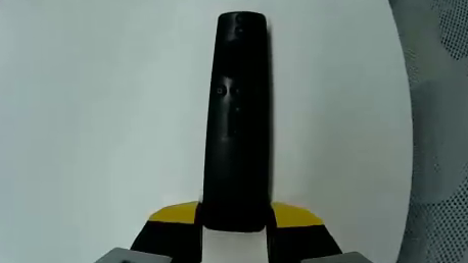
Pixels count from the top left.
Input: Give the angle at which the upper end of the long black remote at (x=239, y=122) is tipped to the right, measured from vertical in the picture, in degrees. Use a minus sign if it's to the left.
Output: 2
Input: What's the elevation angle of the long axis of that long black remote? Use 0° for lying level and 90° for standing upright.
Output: 3 degrees.
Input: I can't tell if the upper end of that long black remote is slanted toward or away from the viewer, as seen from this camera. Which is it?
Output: Away.
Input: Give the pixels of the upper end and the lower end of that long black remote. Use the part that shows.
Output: (x=242, y=12) and (x=235, y=231)
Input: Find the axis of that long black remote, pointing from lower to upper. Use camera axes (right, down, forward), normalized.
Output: x=0.03, y=-0.99, z=0.13
